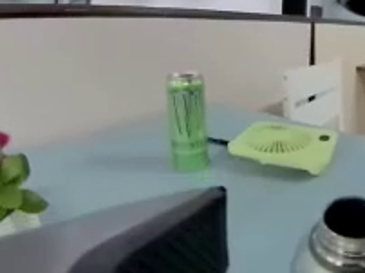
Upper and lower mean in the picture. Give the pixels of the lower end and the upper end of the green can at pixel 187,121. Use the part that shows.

192,170 and 185,72

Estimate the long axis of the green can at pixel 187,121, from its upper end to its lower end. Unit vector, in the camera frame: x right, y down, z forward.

[0.09, 0.92, 0.38]

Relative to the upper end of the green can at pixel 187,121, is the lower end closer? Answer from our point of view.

No

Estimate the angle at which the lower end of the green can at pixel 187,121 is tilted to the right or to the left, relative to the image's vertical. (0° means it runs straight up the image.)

Right by 4°

